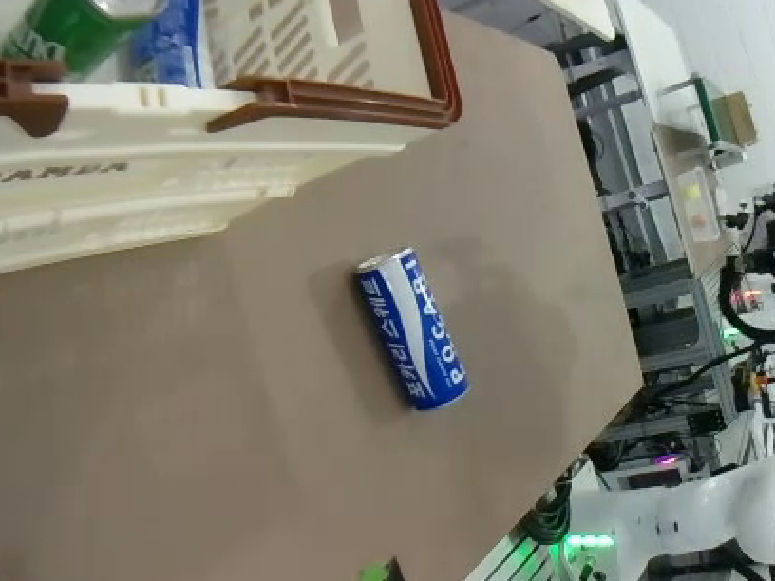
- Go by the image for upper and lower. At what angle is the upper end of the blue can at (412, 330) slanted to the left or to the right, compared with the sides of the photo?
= 21° left.
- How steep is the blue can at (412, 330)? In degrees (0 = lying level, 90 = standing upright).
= 1°.
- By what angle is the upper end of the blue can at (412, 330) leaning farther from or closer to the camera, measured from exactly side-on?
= 13° closer.
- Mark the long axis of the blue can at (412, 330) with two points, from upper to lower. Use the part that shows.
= (383, 253) and (443, 406)
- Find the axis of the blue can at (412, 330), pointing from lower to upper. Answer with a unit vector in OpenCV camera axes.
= [-0.36, -0.92, -0.15]
